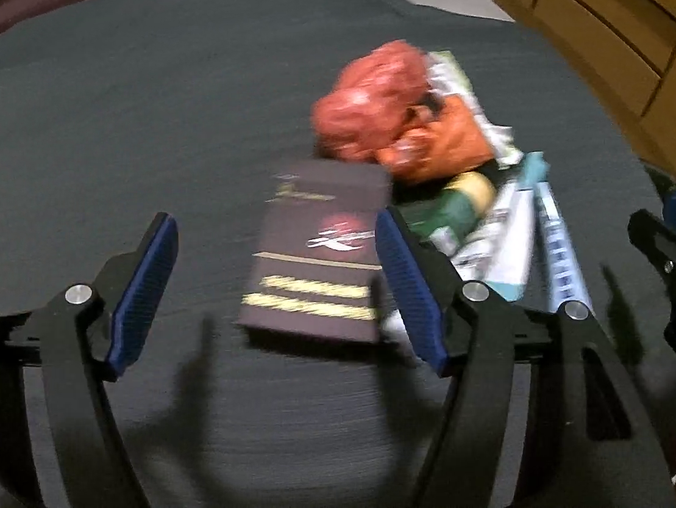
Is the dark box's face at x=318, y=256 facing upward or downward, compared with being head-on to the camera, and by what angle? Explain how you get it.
Normal (right, down, forward): (0.04, -0.44, -0.90)
Result: upward by 26 degrees
